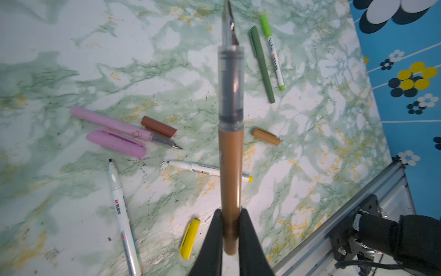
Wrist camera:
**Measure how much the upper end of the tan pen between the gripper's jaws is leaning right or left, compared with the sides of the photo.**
1° left

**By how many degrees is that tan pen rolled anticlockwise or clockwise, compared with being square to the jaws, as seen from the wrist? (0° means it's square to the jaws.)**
1° anticlockwise

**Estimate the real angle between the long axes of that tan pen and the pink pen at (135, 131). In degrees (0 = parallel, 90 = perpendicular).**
62°

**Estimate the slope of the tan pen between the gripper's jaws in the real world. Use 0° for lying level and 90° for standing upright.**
26°

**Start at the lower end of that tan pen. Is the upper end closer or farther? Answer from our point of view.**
Closer

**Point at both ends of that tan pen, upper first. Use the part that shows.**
(229, 0) and (232, 254)

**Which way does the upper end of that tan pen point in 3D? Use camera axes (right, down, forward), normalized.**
x=-0.04, y=-0.92, z=-0.40

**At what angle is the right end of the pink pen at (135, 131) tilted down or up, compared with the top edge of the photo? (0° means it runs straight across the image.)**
19° down

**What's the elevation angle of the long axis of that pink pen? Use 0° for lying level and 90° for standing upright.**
0°

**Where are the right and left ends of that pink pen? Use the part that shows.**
(182, 147) and (70, 109)

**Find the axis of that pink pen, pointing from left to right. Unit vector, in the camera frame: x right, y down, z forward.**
x=0.89, y=0.33, z=0.33

